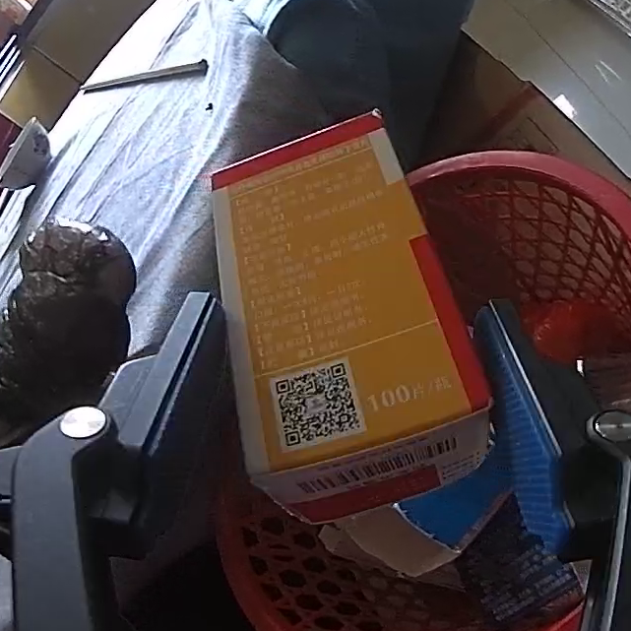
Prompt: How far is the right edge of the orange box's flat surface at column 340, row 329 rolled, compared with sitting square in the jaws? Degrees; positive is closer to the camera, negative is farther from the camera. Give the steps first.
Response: Normal (right, down, forward): (-0.26, -0.51, -0.82)
Line between the fingertips: (1.00, 0.01, -0.04)
Result: 13

